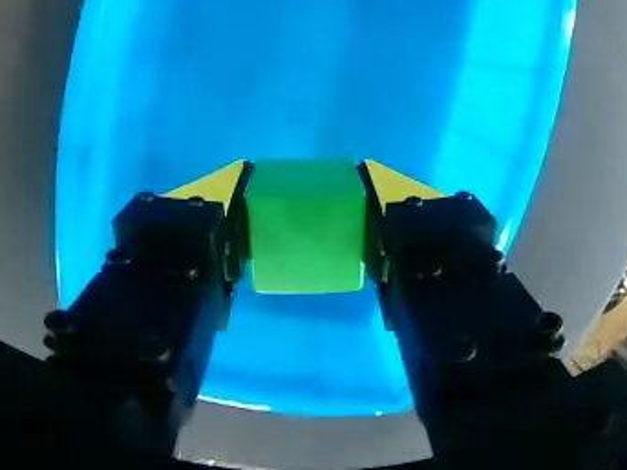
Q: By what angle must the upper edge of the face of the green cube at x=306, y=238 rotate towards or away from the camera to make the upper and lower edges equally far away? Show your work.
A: Normal (right, down, forward): [0.02, 0.48, -0.88]
Result: turn it 29 degrees away from the camera
